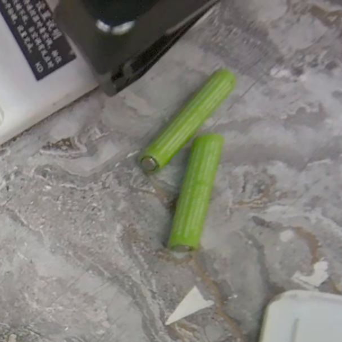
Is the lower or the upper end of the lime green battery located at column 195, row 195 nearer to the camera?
the lower end

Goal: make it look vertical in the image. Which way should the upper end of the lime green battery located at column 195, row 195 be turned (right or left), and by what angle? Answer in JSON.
{"turn": "left", "degrees": 14}

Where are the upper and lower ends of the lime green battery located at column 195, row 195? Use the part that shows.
column 210, row 134 and column 182, row 251

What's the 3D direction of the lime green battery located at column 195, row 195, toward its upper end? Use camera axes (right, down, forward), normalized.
x=0.12, y=-0.89, z=0.44

